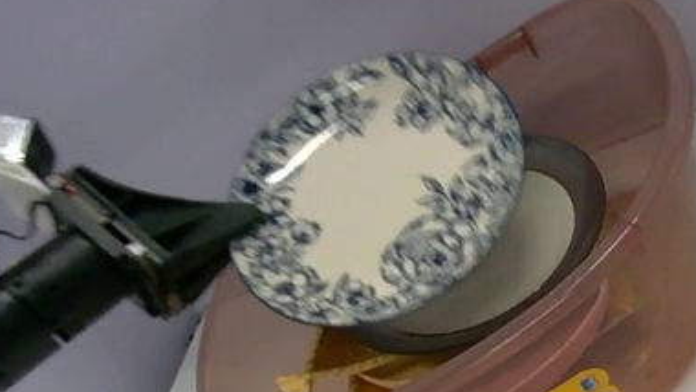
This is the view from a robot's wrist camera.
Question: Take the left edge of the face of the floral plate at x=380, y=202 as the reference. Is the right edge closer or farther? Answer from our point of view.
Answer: closer

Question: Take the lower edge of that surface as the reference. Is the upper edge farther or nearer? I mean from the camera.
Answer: farther

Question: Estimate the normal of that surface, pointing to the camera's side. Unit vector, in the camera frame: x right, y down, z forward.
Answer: [-0.48, -0.54, -0.69]

